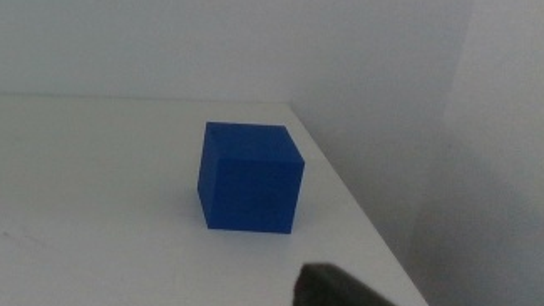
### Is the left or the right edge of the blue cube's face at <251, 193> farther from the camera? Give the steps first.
Normal (right, down, forward): [0.21, 0.46, -0.86]
Result: Right.

